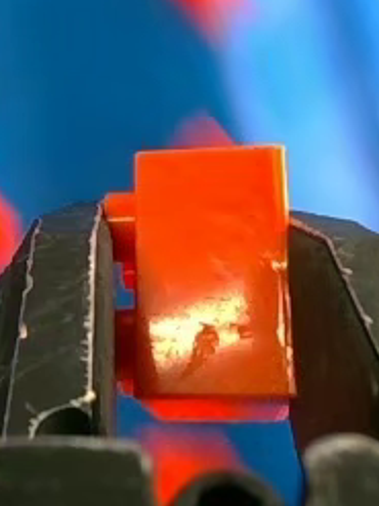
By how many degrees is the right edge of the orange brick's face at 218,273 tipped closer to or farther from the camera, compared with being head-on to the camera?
3 deg closer to the camera
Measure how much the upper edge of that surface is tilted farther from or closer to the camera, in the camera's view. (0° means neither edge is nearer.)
13 deg farther from the camera
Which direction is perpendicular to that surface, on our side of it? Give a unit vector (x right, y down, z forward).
[-0.09, -0.24, -0.97]
